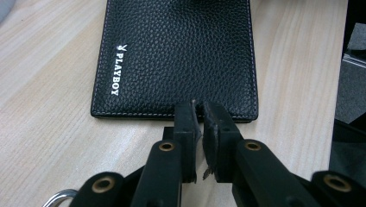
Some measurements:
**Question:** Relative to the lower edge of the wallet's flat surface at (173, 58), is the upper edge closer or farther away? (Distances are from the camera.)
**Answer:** farther away

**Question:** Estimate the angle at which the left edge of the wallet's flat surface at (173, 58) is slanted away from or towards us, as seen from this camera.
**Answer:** 1° towards us

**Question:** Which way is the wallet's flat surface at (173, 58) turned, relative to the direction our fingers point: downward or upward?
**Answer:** upward

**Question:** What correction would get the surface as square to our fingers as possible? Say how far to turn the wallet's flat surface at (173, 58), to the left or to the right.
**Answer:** turn it 4° to the left

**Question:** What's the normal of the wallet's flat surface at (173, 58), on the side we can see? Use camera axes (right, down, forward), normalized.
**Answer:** (0.05, -0.32, -0.95)

